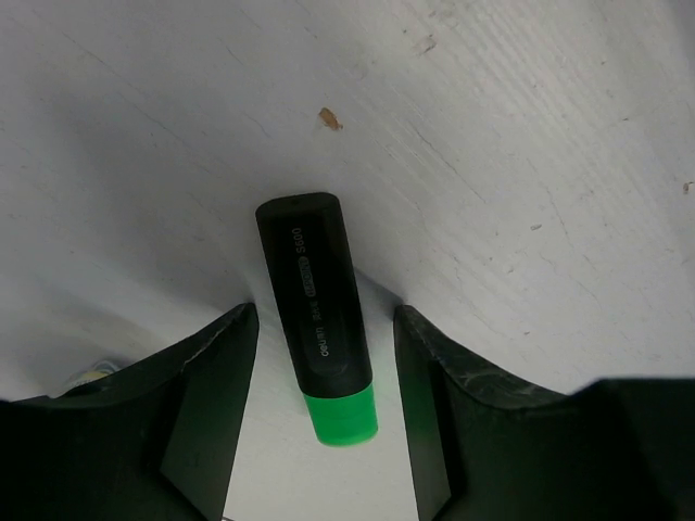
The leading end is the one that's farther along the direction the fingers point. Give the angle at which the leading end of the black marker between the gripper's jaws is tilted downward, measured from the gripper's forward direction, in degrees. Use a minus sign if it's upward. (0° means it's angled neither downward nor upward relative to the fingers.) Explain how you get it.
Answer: Ends: upper (291, 196); lower (352, 444)
Axis, lower to upper (right, down, forward): (-0.17, -0.87, -0.46)
Fingers: (0.00, -0.77, 0.64)
Result: -68
